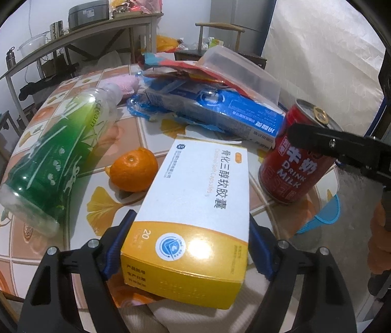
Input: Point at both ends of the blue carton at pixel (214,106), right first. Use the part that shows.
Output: (278,135) and (146,88)
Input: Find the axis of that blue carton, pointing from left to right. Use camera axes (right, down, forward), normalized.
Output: (0.89, 0.41, -0.19)
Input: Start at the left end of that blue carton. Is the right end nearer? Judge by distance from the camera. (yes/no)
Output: yes
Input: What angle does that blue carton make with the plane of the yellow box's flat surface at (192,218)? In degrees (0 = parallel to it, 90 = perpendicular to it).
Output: 10°
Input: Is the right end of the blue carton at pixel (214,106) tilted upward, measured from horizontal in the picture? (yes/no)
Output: no
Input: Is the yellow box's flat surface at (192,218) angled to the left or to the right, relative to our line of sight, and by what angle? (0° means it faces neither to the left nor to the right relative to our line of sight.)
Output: right by 1°
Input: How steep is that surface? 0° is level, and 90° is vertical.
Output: 10°
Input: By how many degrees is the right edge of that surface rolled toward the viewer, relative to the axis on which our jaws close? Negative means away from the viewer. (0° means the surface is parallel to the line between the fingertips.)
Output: 2
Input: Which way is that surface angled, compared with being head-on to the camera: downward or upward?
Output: up
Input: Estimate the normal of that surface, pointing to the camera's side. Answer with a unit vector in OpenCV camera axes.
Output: (0.02, -0.76, -0.65)
